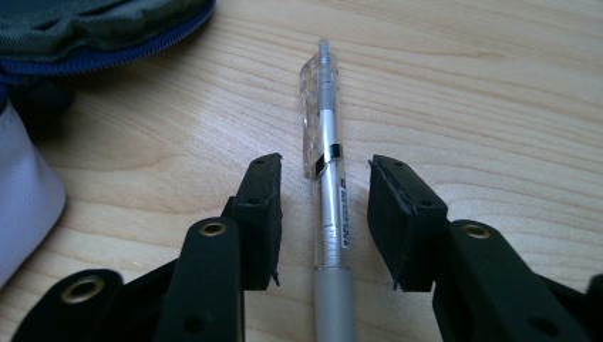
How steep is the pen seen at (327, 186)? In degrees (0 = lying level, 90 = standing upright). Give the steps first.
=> Ends: upper (315, 39); lower (338, 341)
Axis, lower to upper (right, down, forward): x=-0.04, y=-0.92, z=0.40
Up: x=-0.02, y=-0.40, z=-0.92
Result: 0 degrees
